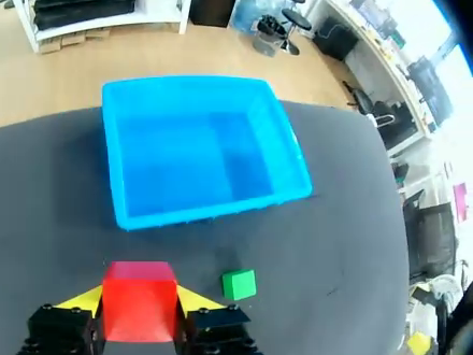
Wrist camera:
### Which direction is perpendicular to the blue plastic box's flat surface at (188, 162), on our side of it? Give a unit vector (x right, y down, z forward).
[0.42, -0.33, -0.85]

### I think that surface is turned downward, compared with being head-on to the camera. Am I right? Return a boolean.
False

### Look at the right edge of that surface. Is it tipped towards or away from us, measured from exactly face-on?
Away from us

